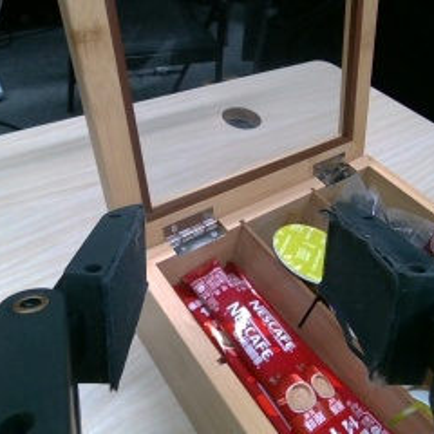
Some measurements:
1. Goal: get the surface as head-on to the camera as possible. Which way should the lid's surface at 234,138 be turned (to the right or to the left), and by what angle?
Turn it left by 40 degrees
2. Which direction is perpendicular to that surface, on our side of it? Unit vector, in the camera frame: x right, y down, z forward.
(0.61, 0.25, -0.75)
